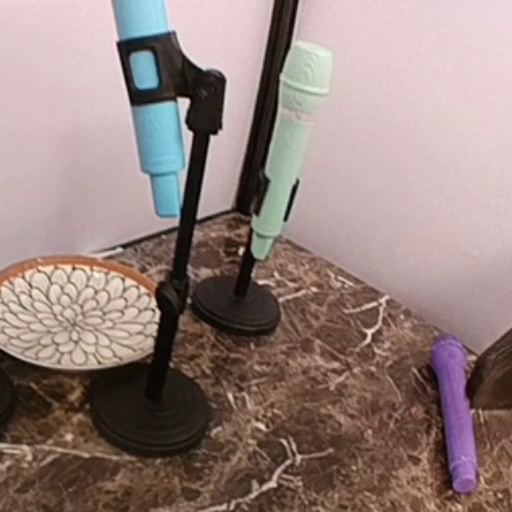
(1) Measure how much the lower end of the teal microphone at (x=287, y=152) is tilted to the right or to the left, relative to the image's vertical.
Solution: 13° to the left
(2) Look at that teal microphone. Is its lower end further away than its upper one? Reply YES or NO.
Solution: YES
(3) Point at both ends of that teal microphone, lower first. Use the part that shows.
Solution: (x=260, y=260) and (x=310, y=43)
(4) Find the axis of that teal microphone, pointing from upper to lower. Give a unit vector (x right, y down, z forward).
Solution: x=-0.22, y=0.80, z=0.56
